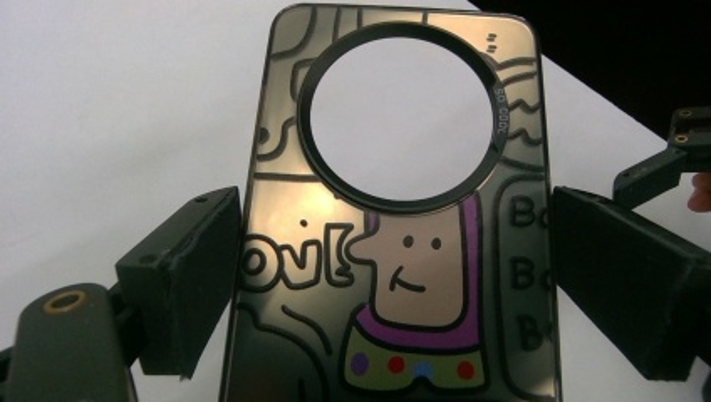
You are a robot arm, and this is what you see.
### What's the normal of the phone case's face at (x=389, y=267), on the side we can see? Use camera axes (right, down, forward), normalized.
[-0.03, -0.27, -0.96]

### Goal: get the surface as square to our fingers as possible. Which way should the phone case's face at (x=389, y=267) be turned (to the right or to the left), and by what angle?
Turn it 2 degrees to the right

